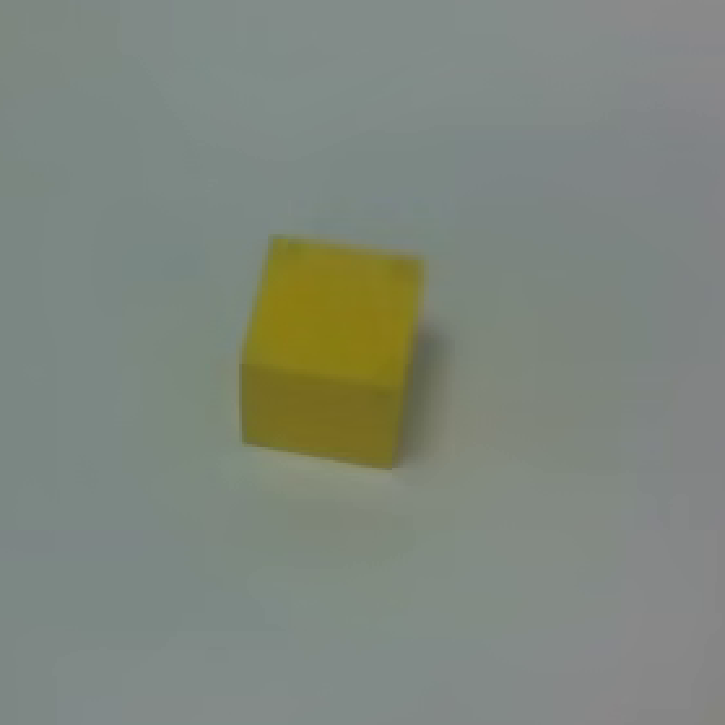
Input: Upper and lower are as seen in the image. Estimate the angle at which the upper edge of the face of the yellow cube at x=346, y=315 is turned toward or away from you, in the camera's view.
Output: Away from me by 37°.
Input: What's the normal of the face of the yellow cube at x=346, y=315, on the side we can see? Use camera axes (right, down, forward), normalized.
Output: x=0.09, y=-0.57, z=-0.81
